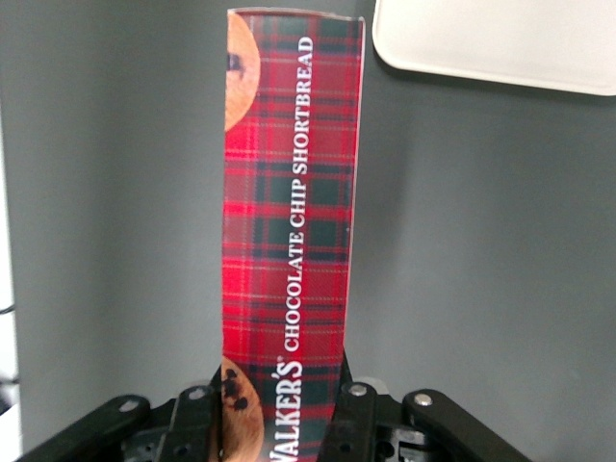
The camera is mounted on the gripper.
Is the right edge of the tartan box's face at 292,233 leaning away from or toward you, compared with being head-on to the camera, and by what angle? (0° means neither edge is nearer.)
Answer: toward by 2°
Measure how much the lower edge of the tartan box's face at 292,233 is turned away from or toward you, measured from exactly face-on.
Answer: away by 4°
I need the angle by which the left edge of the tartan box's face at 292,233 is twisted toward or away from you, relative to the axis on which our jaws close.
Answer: 0°
